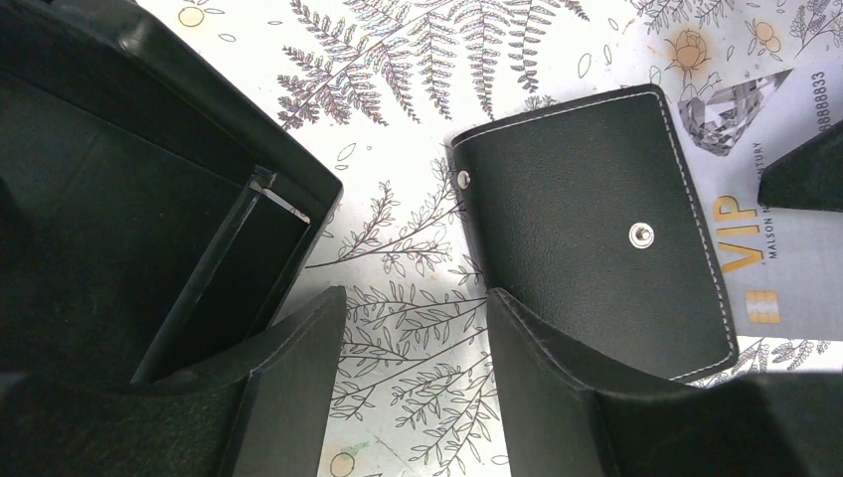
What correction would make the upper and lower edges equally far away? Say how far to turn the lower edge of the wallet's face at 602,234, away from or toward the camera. turn it away from the camera by 8 deg
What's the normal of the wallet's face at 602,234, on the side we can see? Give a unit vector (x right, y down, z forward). (0.00, -0.12, -0.99)
